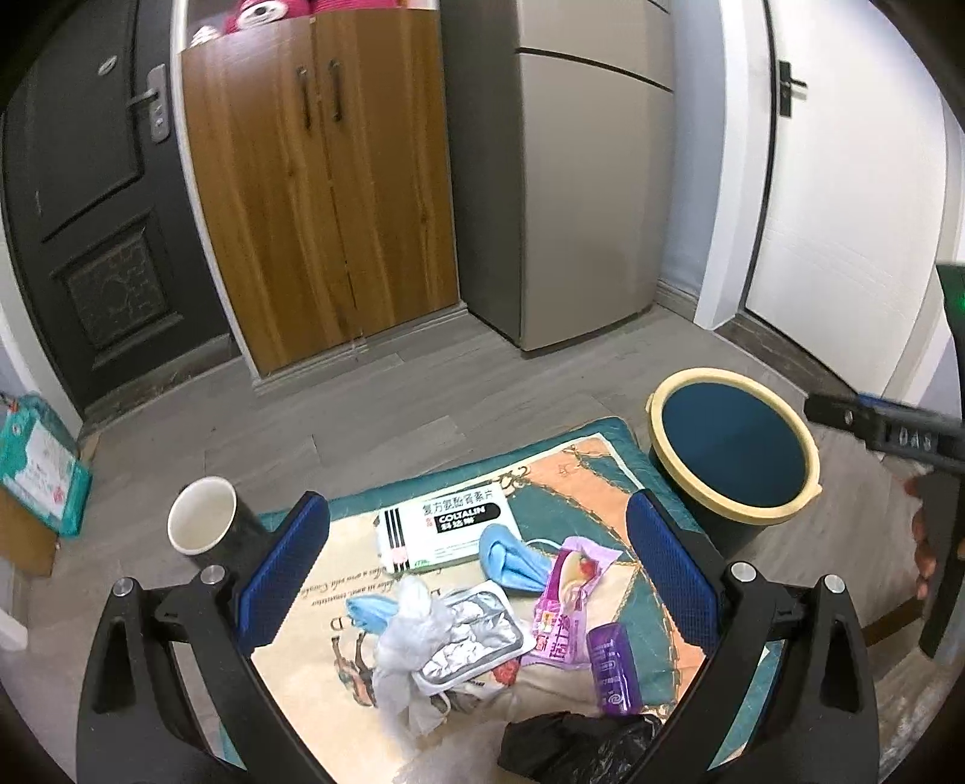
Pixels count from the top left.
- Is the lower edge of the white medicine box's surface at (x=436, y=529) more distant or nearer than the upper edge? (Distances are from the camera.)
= nearer
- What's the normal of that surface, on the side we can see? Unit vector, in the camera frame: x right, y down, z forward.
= [-0.03, -0.76, -0.65]
